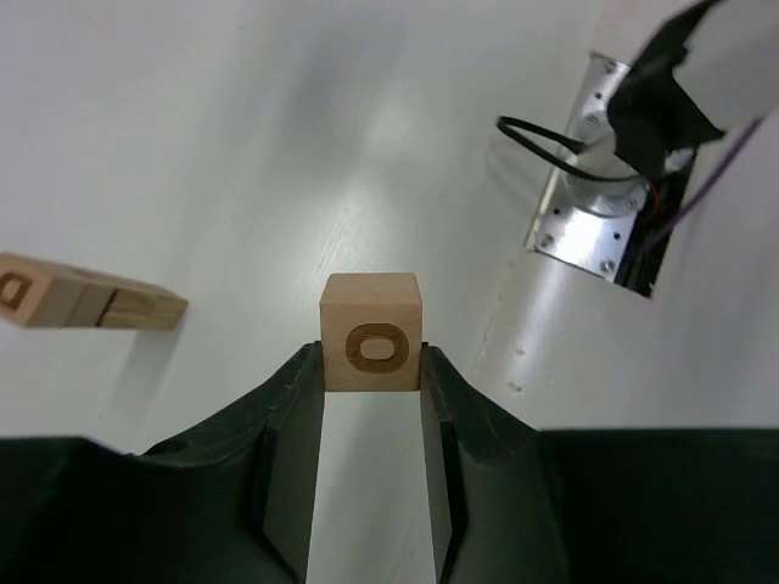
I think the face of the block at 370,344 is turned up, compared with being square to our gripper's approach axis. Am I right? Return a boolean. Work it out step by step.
Normal (right, down, forward): x=0.04, y=0.31, z=-0.95
Fingers: x=0.00, y=-0.76, z=0.65
Result: True
